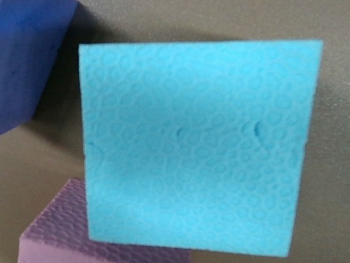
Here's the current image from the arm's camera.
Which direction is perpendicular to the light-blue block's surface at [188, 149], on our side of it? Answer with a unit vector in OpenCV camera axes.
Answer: (0.00, 0.23, -0.97)
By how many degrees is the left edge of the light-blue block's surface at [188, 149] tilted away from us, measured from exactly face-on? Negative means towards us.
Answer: -2
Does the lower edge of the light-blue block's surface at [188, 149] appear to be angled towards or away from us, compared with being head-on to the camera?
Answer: Away from us.
